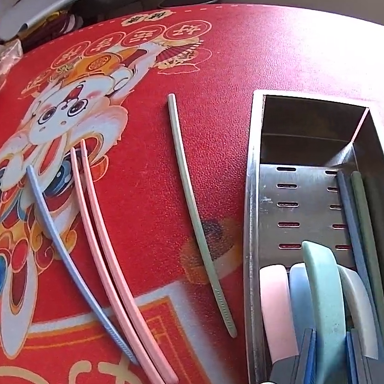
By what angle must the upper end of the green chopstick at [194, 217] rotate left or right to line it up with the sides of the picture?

Turn it right by 15 deg

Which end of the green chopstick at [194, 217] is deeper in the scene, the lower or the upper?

The upper end

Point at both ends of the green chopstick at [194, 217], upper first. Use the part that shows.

[170, 93] and [235, 337]

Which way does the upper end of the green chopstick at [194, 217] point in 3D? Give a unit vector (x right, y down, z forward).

[-0.22, -0.78, 0.59]

